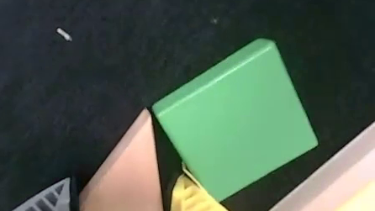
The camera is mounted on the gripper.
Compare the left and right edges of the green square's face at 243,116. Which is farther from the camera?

right

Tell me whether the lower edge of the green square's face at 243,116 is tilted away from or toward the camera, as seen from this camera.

away

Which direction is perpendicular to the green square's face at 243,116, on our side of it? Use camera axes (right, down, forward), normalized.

x=0.30, y=0.25, z=-0.92

